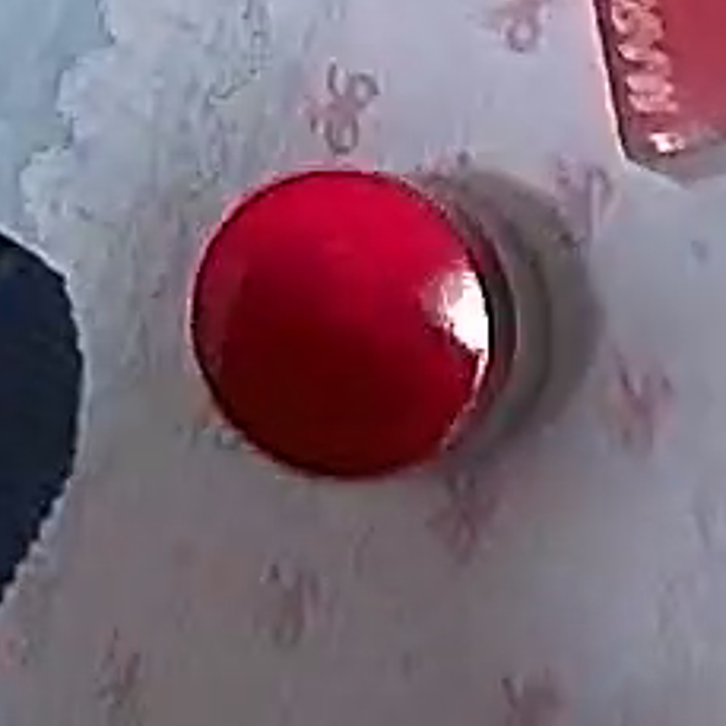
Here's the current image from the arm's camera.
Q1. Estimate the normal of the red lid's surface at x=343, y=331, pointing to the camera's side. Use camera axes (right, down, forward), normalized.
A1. [-0.34, 0.04, -0.94]

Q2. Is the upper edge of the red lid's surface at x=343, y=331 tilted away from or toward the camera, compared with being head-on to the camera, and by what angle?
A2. Toward the camera by 1 degree.

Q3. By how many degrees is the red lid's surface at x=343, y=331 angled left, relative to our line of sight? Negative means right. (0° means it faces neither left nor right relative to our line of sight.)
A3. 21

